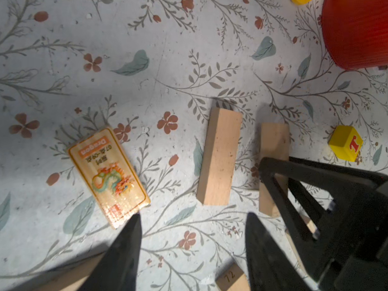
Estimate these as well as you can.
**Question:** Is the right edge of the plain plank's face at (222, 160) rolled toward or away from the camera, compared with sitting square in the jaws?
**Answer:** Away.

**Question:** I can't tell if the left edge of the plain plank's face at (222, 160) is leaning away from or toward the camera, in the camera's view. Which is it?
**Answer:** Toward.

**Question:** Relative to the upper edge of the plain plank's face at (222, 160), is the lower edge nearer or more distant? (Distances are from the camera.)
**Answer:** More distant.

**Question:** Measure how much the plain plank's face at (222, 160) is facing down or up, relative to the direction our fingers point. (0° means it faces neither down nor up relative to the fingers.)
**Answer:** Up by 26°.

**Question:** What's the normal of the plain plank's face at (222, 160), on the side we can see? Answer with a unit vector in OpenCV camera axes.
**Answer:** x=0.42, y=0.17, z=-0.89

